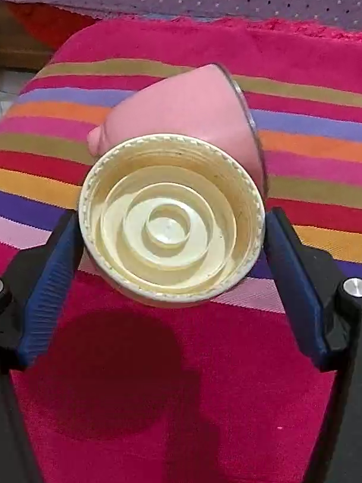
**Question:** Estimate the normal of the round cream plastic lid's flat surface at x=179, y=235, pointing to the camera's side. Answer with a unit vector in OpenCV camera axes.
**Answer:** x=0.14, y=-0.26, z=-0.96

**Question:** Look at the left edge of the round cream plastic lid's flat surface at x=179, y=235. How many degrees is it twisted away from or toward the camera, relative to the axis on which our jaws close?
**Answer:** toward the camera by 6 deg

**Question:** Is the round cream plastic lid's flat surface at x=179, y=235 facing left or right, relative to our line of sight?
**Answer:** right

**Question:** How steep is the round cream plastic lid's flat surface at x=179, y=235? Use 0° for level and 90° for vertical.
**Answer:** 19 deg

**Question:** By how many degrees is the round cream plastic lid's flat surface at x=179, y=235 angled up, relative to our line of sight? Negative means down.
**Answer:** 16

